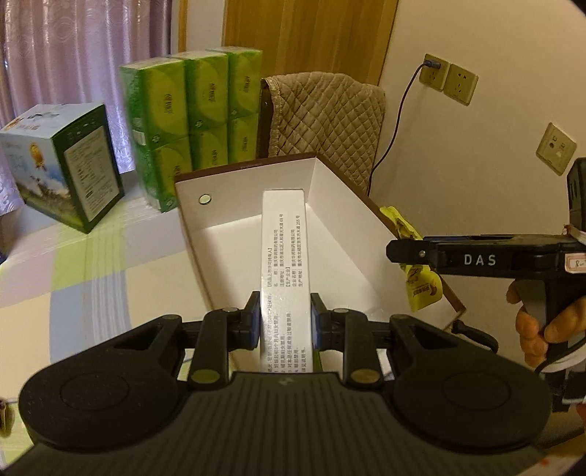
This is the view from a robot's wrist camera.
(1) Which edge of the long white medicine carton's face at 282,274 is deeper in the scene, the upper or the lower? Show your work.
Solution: Normal (right, down, forward): [0.03, -0.44, -0.90]
Result: upper
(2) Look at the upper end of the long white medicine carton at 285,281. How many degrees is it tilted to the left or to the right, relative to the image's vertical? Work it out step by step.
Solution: Ends: upper 282,189; lower 287,373
Result: 2 degrees left
